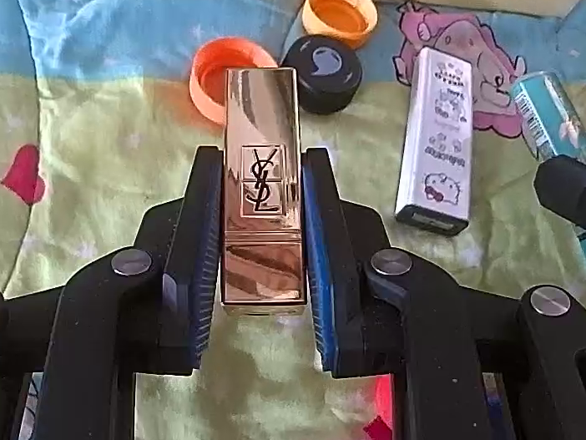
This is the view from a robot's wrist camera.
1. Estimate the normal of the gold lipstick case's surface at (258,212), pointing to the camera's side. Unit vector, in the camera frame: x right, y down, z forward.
(0.05, -0.21, -0.98)
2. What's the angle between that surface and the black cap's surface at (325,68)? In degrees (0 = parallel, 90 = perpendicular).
16°
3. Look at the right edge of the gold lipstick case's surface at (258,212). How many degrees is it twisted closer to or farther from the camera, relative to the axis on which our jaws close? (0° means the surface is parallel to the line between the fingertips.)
1° closer to the camera
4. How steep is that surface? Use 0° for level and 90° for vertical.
18°
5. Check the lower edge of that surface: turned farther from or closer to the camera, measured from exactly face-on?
closer to the camera
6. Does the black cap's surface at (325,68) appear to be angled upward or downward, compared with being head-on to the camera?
upward
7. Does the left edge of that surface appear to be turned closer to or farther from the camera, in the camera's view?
closer to the camera
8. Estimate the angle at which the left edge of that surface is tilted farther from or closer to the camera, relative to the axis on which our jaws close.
13° closer to the camera
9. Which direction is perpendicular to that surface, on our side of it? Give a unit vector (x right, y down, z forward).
(0.29, -0.32, -0.90)
